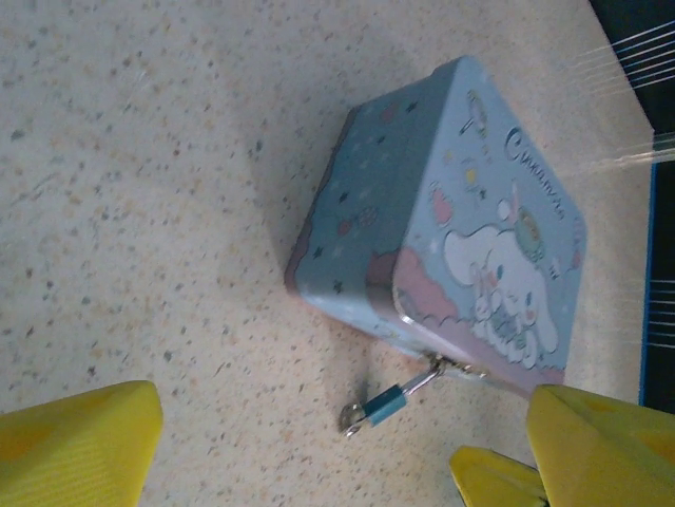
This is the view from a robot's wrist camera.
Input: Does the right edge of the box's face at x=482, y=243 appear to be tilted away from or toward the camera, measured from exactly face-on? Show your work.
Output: Normal (right, down, forward): [0.65, -0.02, -0.76]
Result: Away from the camera
